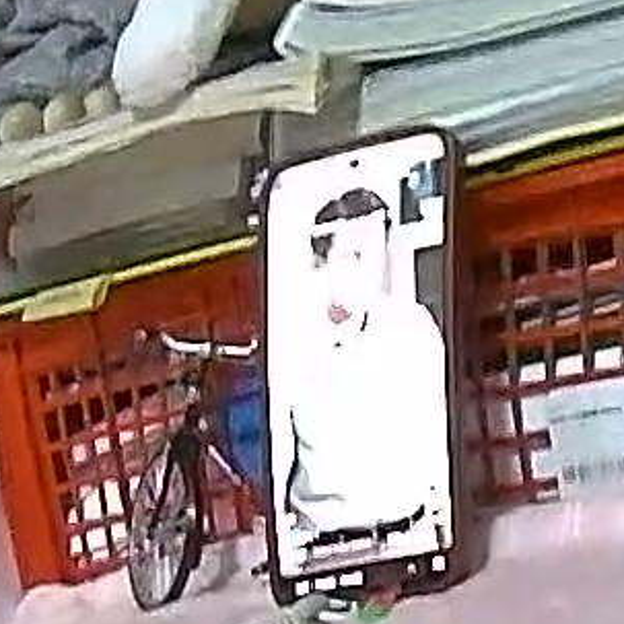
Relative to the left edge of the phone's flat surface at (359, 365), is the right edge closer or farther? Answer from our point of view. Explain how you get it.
Normal (right, down, forward): (-0.48, -0.10, -0.87)
Result: closer
